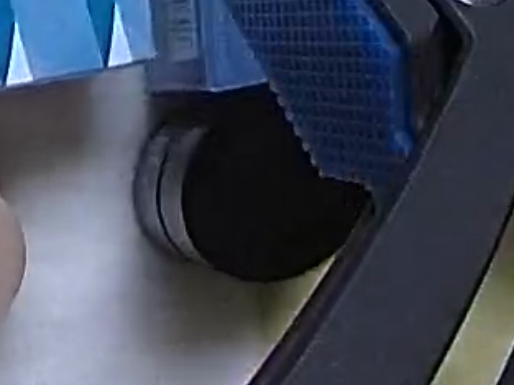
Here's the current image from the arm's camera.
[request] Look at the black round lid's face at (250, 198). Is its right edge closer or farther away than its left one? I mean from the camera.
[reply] Farther away
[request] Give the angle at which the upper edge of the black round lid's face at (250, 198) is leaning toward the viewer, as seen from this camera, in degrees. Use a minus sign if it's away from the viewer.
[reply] 8
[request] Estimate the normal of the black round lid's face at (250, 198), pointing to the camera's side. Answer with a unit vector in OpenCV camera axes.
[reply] (0.35, 0.13, -0.93)
